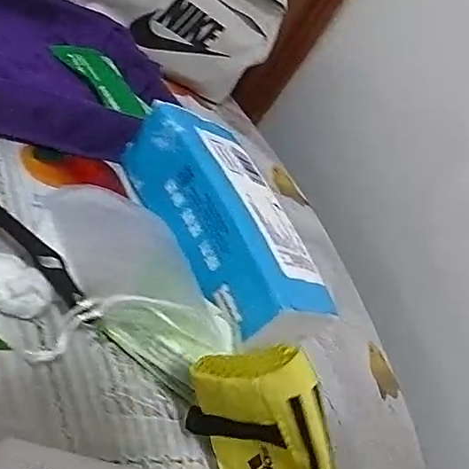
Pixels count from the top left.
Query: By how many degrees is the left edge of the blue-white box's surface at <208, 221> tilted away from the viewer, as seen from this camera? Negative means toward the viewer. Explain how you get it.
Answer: Normal (right, down, forward): (-0.58, -0.07, -0.81)
Result: 39
